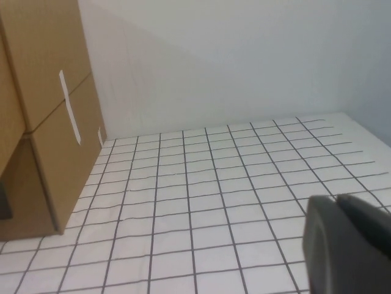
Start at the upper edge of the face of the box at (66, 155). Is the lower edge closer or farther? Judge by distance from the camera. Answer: closer
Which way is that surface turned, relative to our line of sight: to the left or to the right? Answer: right
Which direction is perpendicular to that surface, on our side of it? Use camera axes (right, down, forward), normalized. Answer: x=0.99, y=-0.11, z=-0.01
